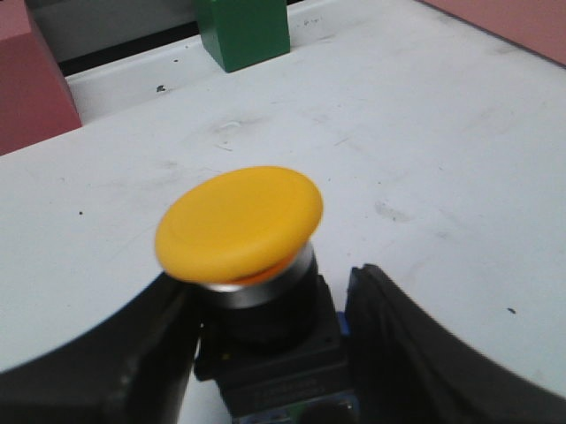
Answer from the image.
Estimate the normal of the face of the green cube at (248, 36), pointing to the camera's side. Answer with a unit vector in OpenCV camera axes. [0.41, 0.65, -0.64]
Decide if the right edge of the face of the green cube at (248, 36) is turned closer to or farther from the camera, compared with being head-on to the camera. farther
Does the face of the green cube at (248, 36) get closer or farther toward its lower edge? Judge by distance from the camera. farther
